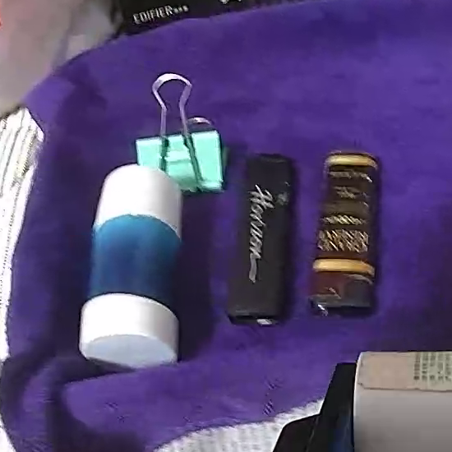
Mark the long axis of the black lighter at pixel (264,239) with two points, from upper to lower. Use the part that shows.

(276,154) and (255,325)

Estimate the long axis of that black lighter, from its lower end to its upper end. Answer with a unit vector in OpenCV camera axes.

x=0.15, y=-0.81, z=0.57

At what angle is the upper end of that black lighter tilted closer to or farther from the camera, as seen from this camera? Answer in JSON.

{"direction": "farther", "degrees": 35}

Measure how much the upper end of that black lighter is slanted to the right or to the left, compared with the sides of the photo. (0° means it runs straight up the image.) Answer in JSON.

{"direction": "right", "degrees": 7}

